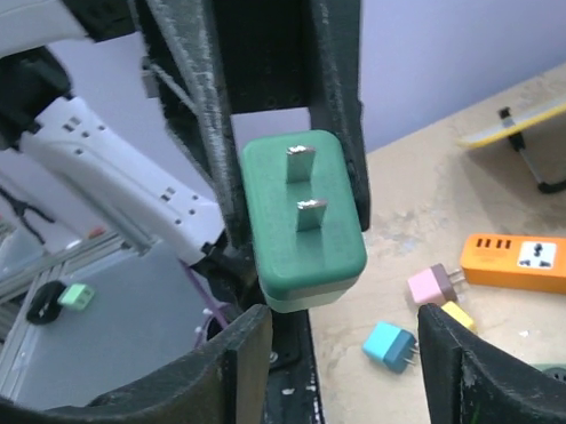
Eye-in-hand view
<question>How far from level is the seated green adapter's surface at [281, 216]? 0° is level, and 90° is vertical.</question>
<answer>40 degrees</answer>
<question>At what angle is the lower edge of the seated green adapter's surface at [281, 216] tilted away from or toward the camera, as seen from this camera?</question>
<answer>20 degrees toward</answer>
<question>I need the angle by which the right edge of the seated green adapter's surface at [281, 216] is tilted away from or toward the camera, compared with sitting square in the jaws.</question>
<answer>7 degrees away</answer>
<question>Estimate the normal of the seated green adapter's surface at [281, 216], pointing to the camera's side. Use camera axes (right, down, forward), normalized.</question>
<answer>x=-0.02, y=-0.34, z=-0.94</answer>
